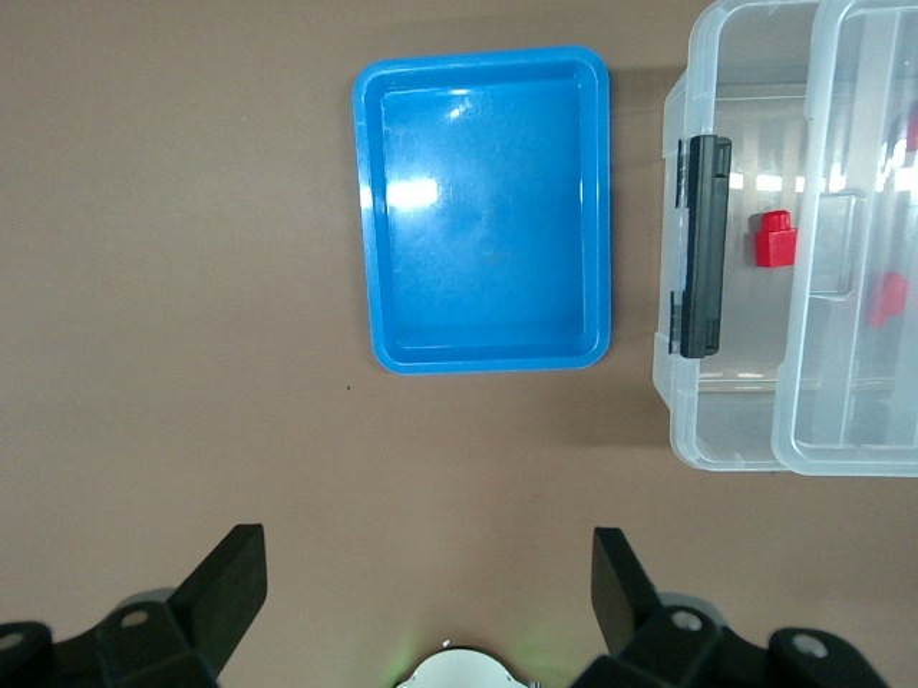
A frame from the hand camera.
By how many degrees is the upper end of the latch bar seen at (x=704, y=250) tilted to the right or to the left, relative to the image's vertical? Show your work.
Ends: upper (x=712, y=134); lower (x=696, y=359)
Result: to the right by 4 degrees
